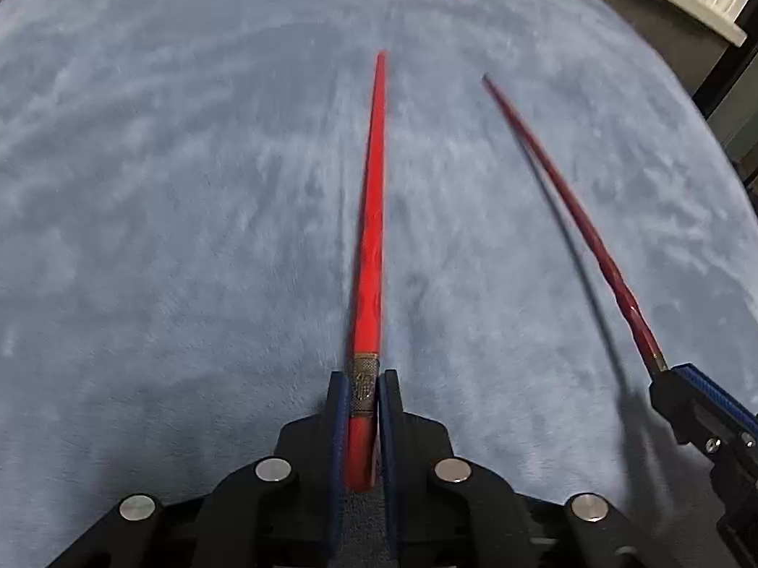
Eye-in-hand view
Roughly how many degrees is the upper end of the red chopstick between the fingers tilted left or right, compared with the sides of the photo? Right by 3 degrees
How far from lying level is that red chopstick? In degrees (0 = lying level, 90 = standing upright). 6 degrees
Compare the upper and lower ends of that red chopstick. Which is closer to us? Lower
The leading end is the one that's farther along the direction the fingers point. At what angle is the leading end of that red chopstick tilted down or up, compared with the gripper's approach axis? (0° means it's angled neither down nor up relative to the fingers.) Up by 37 degrees
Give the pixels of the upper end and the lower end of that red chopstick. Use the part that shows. <380, 51> and <357, 491>
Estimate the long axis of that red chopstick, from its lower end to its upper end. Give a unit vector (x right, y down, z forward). x=0.03, y=-0.82, z=0.58
